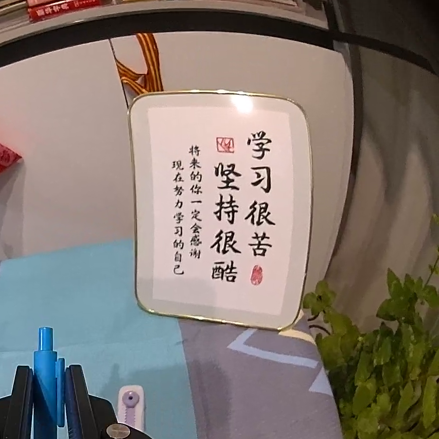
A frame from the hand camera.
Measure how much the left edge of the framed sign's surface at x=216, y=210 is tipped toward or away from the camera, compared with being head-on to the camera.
0°.

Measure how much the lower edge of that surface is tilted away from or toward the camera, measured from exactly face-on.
4° away.

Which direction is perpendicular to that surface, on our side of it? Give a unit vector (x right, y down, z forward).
(0.01, 0.09, -1.00)

